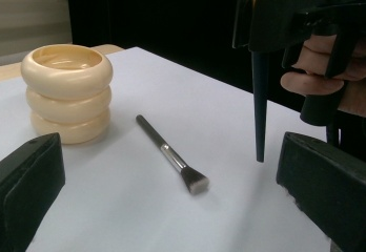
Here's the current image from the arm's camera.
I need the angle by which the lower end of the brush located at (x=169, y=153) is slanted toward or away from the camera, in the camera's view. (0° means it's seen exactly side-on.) 37° toward the camera
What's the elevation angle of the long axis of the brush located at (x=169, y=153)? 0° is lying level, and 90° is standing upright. 3°
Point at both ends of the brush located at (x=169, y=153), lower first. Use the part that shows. (x=203, y=192) and (x=136, y=116)
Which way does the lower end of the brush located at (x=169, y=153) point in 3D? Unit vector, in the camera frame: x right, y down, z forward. (0.58, 0.54, -0.61)
